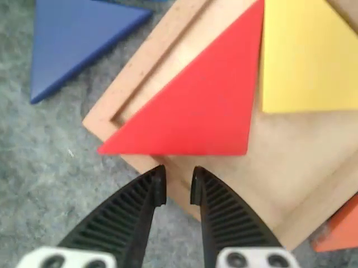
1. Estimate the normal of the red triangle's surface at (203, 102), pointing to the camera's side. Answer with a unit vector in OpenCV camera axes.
x=0.07, y=0.19, z=-0.98
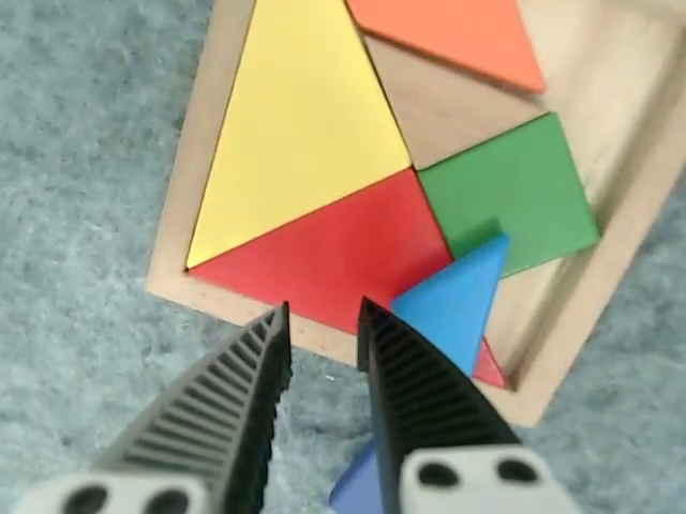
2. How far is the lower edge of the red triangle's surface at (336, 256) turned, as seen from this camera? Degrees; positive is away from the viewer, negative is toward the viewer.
16
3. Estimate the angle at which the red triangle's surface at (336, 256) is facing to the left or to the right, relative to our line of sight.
Left by 6°.
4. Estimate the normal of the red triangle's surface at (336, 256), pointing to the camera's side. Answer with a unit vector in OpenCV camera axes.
x=-0.09, y=0.27, z=-0.96
